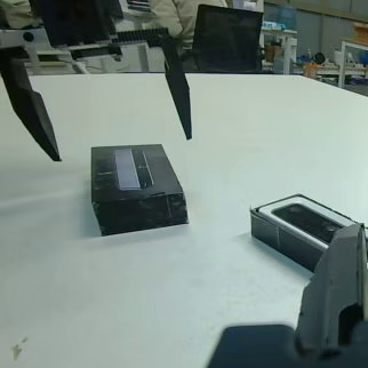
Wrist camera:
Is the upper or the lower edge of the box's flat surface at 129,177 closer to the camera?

The lower edge

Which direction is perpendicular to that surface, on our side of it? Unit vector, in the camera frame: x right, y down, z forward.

x=-0.11, y=-0.91, z=-0.40

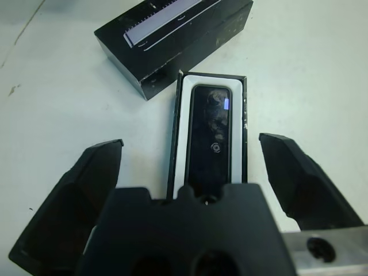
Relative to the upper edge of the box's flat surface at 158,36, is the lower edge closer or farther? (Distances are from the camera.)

Closer

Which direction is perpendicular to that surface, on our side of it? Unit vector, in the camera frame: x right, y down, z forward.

x=0.01, y=-0.25, z=-0.97

